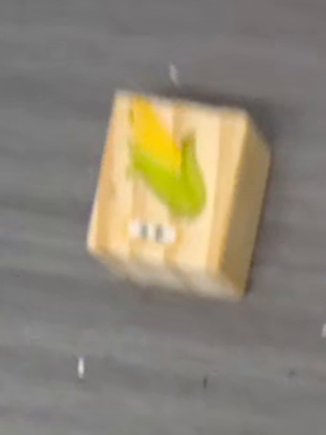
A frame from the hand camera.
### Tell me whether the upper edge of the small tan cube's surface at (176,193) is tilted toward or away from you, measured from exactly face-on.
Away

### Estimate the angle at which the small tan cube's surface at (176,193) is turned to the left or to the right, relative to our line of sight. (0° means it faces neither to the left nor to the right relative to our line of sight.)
Left by 25°

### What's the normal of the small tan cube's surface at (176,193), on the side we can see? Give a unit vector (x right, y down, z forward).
[-0.40, -0.40, -0.82]

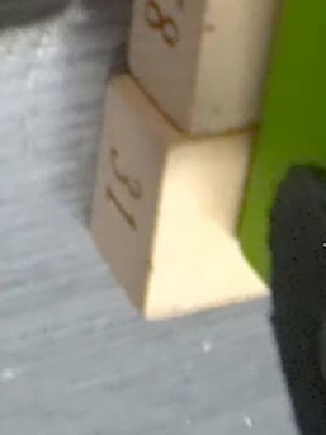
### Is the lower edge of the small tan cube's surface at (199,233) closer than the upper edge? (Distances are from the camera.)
No

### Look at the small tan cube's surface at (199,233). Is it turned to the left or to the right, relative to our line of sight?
Right

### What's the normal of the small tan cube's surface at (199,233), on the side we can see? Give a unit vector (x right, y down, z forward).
[0.44, 0.61, -0.65]

